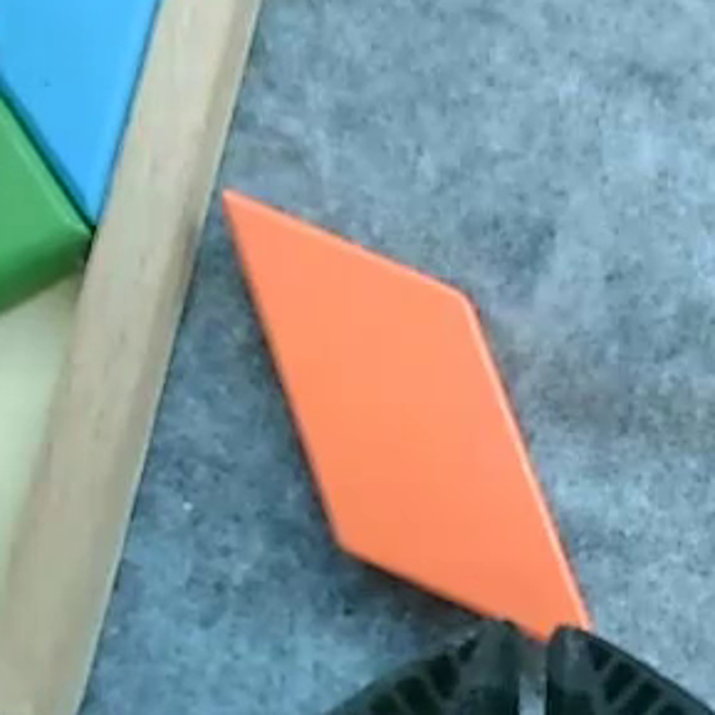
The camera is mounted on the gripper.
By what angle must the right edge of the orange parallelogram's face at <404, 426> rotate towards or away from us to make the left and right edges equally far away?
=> turn it away from us by 4 degrees
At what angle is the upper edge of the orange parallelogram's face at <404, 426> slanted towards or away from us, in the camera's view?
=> away from us by 8 degrees
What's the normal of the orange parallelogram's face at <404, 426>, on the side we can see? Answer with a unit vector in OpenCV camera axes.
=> x=-0.12, y=-0.20, z=-0.97
